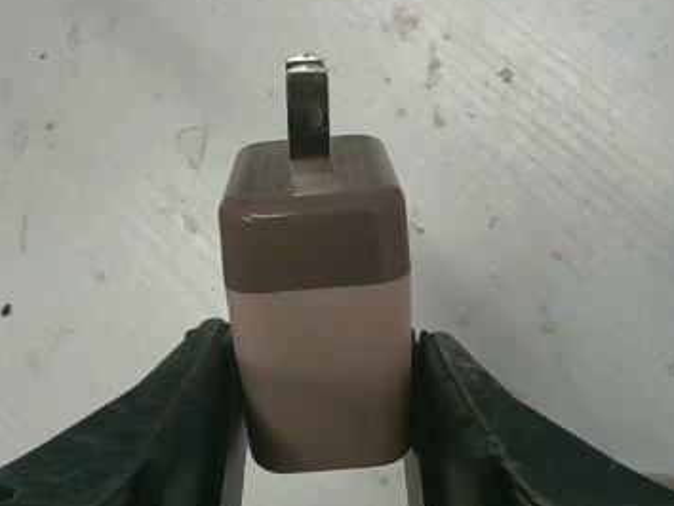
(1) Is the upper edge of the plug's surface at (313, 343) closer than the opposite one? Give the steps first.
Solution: Normal (right, down, forward): [0.03, 0.37, -0.93]
Result: Yes
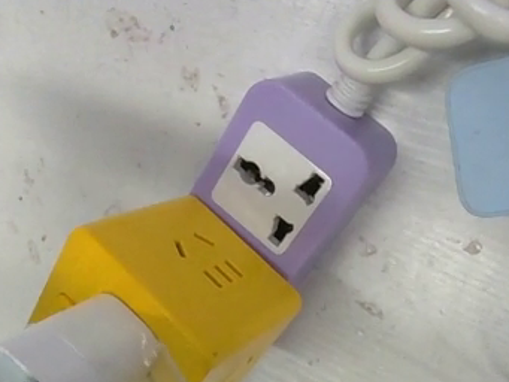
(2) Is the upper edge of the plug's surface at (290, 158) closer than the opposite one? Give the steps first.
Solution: Normal (right, down, forward): [-0.42, 0.19, -0.89]
Result: Yes
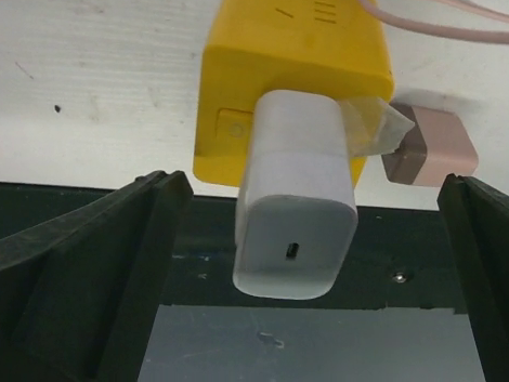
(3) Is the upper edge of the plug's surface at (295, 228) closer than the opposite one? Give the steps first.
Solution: Normal (right, down, forward): [-0.04, 0.71, -0.70]
Result: Yes
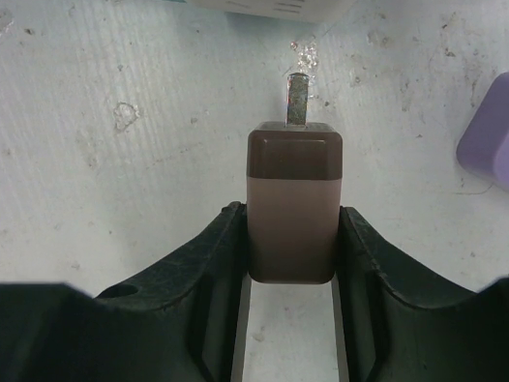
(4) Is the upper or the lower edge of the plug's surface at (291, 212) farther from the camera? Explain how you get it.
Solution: Normal (right, down, forward): [-0.06, 0.27, -0.96]
Result: Lower
